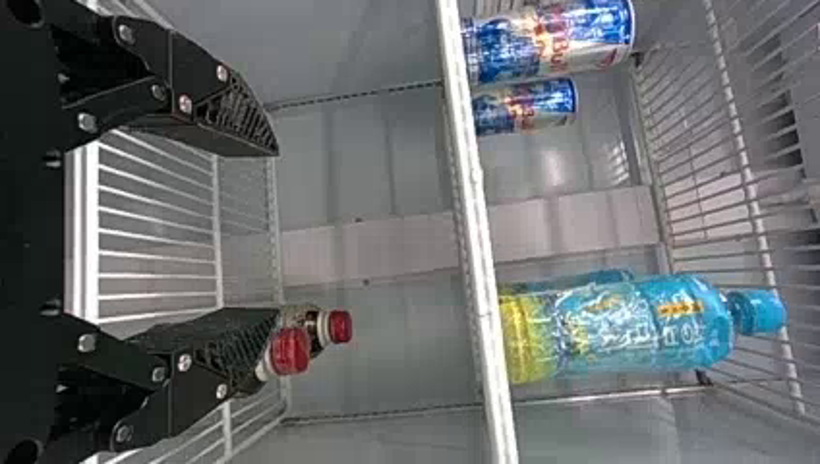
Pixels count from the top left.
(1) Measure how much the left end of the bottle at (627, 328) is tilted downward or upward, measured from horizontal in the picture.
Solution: 6 deg downward
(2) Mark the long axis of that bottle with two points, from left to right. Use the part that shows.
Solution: (503, 341) and (785, 311)
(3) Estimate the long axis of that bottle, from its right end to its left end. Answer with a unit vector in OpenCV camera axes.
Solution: (-0.99, 0.12, 0.07)
